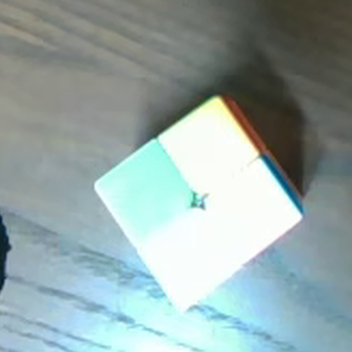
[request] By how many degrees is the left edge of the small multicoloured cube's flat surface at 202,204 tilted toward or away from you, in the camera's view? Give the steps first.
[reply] Normal (right, down, forward): (-0.17, 0.06, -0.98)
Result: Away by 8°
